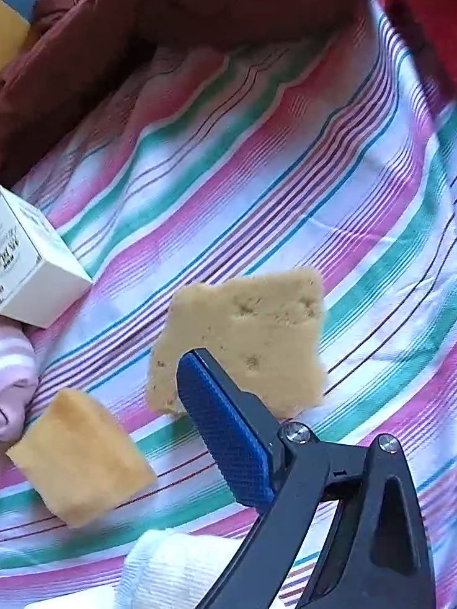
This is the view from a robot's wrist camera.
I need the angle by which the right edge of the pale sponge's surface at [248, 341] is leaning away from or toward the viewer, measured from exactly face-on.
14 deg toward the viewer
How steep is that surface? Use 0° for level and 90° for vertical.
3 deg
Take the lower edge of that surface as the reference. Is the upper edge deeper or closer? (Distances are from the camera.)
Deeper
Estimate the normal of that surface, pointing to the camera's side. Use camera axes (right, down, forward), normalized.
[-0.30, -0.28, -0.91]
